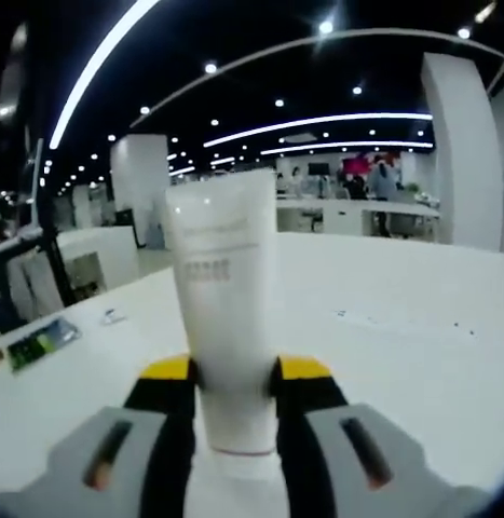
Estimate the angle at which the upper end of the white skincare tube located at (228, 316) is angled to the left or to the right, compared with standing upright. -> right by 1 degree
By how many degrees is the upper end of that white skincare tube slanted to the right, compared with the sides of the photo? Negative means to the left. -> -7
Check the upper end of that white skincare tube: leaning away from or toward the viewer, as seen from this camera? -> toward
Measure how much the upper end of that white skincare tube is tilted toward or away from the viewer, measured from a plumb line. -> away by 8 degrees
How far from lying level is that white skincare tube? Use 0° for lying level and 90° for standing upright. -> 81 degrees
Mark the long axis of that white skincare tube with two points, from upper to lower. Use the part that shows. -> (214, 172) and (246, 456)
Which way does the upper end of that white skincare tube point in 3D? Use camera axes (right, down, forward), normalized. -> x=-0.08, y=-0.99, z=-0.15
